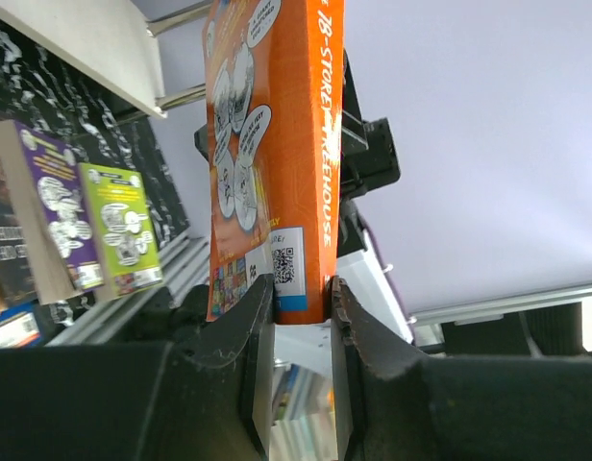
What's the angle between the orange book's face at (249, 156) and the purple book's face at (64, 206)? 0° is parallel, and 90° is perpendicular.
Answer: 28 degrees
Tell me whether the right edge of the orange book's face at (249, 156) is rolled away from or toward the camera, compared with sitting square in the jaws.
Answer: toward the camera
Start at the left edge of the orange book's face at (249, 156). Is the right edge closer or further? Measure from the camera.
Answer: closer
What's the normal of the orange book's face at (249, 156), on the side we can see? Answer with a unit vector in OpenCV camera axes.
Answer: x=-0.84, y=0.01, z=-0.54
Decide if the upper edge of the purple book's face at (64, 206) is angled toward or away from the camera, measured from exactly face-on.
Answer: away from the camera
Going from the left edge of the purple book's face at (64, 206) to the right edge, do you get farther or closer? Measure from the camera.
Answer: farther
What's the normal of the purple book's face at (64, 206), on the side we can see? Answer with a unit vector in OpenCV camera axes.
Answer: x=0.96, y=-0.24, z=0.14
